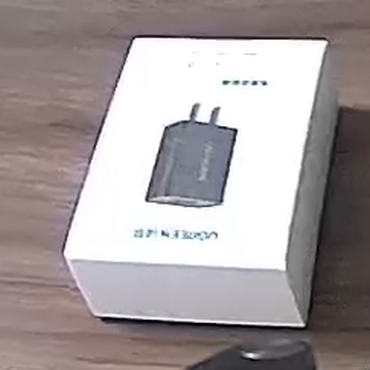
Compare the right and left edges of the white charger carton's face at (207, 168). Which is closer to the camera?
The right edge.

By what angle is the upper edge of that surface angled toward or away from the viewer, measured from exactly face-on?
42 deg away from the viewer.

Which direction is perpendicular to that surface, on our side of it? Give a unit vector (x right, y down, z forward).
x=-0.25, y=-0.63, z=-0.73

